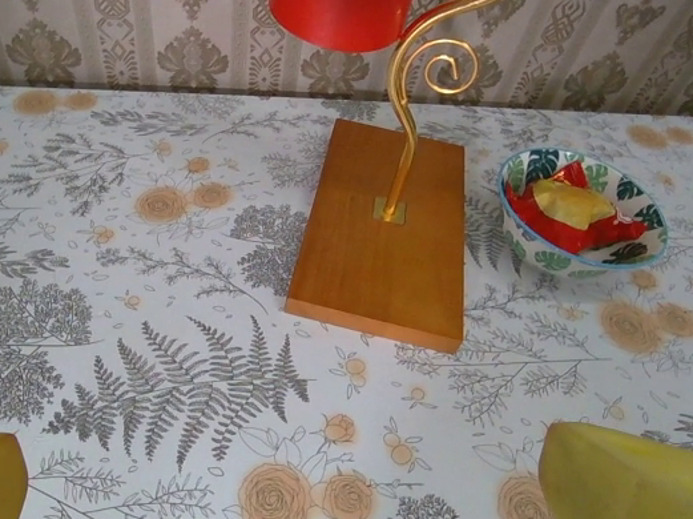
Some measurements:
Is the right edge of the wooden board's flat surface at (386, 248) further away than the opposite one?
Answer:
yep
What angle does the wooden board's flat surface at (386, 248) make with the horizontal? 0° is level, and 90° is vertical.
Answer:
0 degrees
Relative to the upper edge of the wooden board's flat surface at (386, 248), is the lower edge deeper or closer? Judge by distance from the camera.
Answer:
closer
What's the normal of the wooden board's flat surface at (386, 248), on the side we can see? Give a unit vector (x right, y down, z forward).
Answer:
x=0.20, y=-0.62, z=-0.76
